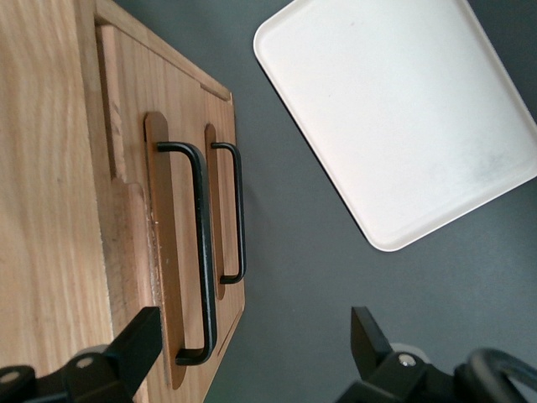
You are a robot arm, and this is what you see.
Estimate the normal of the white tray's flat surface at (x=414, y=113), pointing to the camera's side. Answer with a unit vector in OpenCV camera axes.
(-0.15, 0.15, -0.98)

